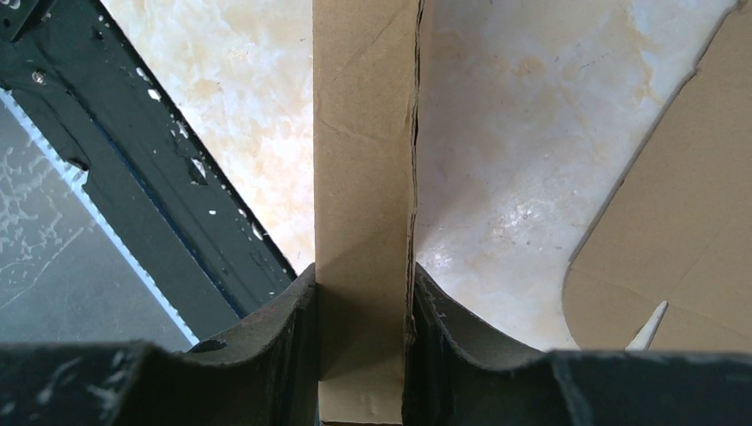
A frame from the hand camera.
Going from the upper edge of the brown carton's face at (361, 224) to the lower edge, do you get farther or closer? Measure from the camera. Farther
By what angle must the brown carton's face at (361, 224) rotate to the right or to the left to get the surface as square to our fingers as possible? Turn it 8° to the right
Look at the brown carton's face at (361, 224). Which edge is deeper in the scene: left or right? The left edge
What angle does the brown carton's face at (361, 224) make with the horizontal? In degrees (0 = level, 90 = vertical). 9°
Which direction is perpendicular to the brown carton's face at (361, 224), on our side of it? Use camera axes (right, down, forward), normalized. [-0.10, 0.20, -0.97]
